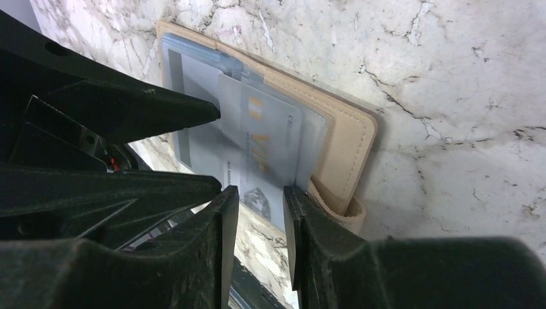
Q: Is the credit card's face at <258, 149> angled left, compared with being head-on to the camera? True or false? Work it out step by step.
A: Normal (right, down, forward): x=-0.65, y=0.36, z=-0.67
Result: True
